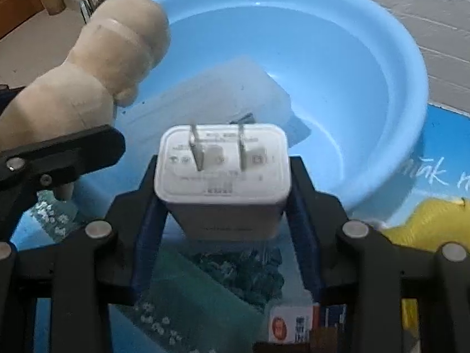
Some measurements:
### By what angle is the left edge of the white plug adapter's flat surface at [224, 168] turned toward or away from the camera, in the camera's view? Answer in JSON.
{"direction": "away", "degrees": 5}

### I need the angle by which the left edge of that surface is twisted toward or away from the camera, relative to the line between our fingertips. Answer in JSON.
{"direction": "away", "degrees": 5}

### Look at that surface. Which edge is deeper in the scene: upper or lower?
upper

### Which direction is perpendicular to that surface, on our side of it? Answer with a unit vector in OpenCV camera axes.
(-0.06, -0.39, -0.92)

